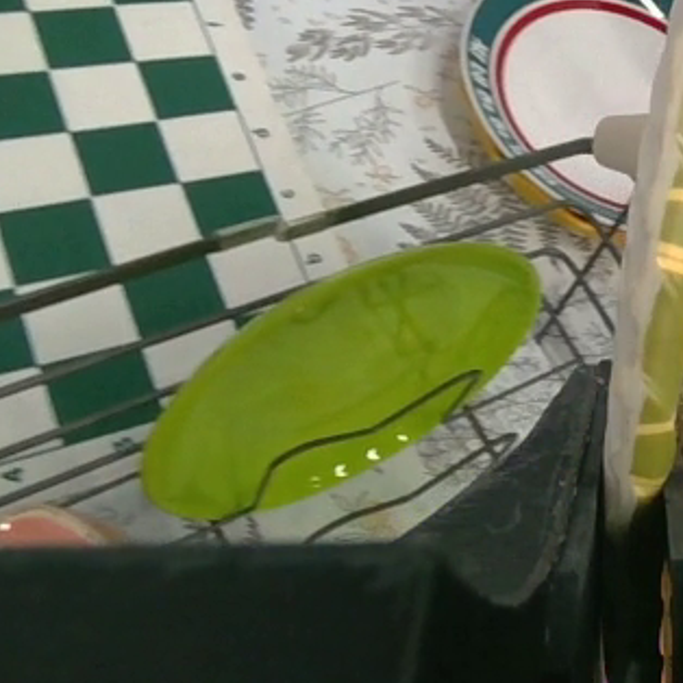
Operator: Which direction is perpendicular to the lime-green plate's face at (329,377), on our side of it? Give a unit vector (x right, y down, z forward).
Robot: [0.44, 0.71, -0.54]
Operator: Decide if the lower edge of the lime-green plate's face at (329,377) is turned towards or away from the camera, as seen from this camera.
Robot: Away.
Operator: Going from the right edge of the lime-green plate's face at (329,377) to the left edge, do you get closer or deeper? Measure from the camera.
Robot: Closer.
